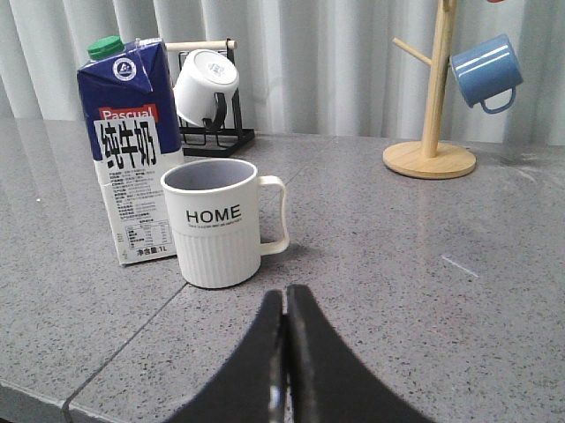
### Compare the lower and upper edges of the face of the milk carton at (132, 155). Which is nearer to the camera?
upper

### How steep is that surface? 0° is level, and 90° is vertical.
89 deg

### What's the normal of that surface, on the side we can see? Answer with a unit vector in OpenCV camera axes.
x=0.25, y=0.40, z=-0.88

